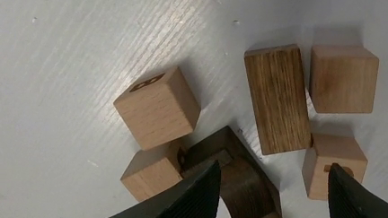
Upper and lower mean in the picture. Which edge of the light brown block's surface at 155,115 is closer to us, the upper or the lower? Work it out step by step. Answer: Normal (right, down, forward): (-0.15, 0.36, -0.92)
Result: Upper.
